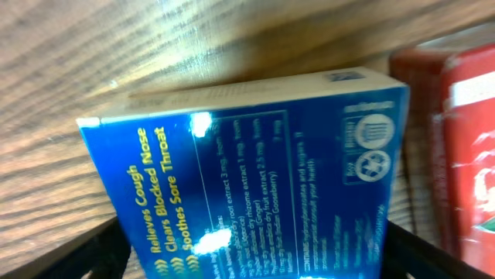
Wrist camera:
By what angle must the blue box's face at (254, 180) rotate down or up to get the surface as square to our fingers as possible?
Turn it 2 degrees down
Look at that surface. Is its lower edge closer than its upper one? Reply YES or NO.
NO
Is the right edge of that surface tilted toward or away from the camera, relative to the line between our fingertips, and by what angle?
2 degrees toward the camera
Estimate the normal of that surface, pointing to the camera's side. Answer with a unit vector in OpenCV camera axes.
[-0.04, 0.38, -0.92]
